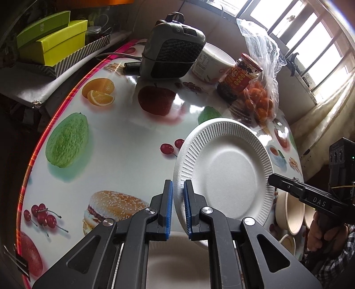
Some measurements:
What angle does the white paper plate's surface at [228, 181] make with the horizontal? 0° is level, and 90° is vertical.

8°.

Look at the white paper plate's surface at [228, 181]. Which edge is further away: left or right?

Right.

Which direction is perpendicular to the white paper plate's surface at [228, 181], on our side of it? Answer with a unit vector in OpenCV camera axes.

[0.31, -0.33, -0.89]

